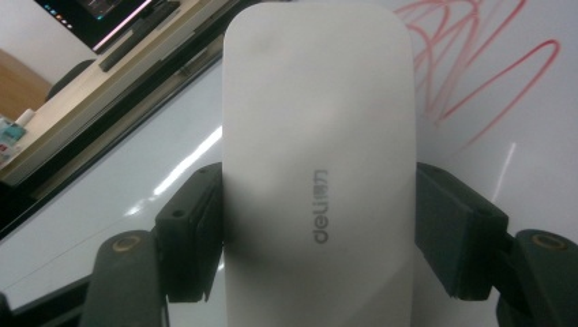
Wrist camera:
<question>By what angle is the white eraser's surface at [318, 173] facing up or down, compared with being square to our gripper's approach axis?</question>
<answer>Up by 19°</answer>
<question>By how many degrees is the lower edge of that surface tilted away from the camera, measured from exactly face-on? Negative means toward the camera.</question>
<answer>0</answer>
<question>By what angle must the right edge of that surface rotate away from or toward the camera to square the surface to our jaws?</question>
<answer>Turn it toward the camera by 1°</answer>
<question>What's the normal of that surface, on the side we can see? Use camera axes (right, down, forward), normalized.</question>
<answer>(0.01, -0.03, -1.00)</answer>
